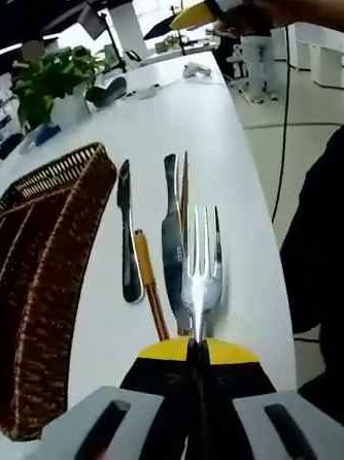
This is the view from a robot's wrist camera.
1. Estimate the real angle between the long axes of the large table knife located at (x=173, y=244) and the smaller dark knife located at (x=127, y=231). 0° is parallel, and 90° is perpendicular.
11°.
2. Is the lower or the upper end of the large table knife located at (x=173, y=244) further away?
The upper end.
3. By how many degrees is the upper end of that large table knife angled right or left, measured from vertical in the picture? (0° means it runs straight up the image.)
2° left.
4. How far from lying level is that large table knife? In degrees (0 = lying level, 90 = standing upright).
2°.
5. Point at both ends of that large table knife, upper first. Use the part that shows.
(x=171, y=154) and (x=177, y=334)
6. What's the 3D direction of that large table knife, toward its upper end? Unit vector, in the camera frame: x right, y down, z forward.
[-0.02, -0.74, 0.67]
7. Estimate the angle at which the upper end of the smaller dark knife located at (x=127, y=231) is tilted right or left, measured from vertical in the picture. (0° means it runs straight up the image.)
5° left.
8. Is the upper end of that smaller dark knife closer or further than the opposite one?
Further.
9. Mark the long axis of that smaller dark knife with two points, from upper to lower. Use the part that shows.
(x=123, y=160) and (x=136, y=302)
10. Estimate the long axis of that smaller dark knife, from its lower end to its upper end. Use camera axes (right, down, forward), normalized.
[-0.21, -0.72, 0.66]
